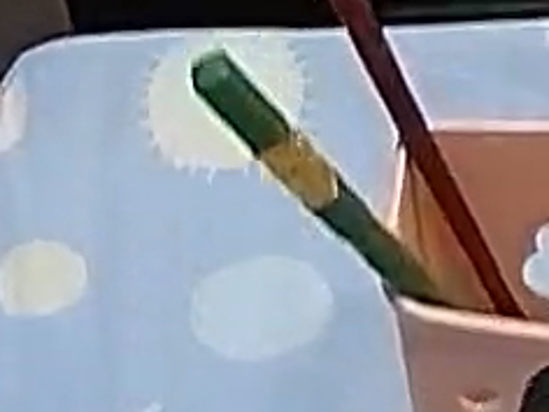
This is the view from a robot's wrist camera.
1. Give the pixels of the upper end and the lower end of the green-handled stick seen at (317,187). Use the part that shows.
(196,57) and (443,312)
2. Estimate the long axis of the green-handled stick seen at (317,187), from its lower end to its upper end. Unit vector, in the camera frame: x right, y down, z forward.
x=-0.50, y=-0.48, z=-0.72
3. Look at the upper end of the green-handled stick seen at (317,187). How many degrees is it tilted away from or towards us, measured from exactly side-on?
48 degrees towards us
